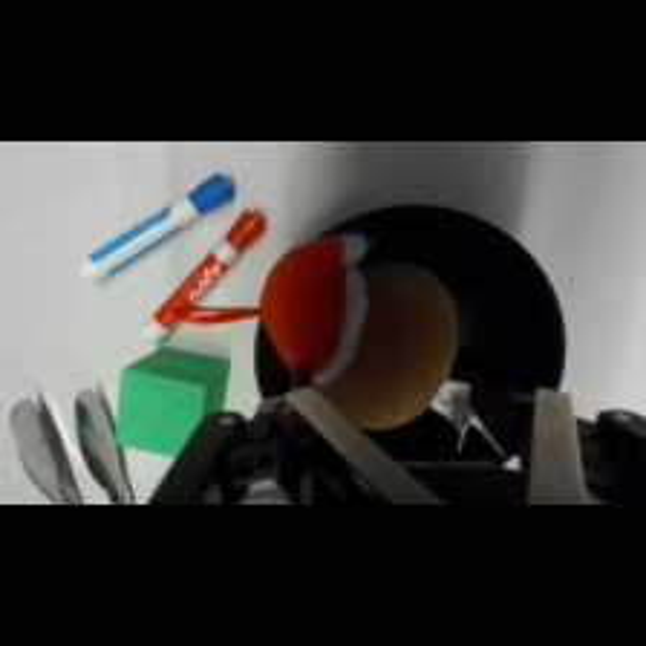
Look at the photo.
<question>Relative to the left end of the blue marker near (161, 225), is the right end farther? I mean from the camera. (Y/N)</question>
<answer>N</answer>
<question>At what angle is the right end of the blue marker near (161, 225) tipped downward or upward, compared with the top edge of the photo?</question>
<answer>32 degrees upward</answer>
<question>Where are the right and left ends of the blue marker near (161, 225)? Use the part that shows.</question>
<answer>(233, 180) and (84, 274)</answer>
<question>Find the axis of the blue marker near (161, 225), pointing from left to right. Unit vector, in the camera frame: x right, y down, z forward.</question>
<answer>[0.87, -0.47, -0.13]</answer>
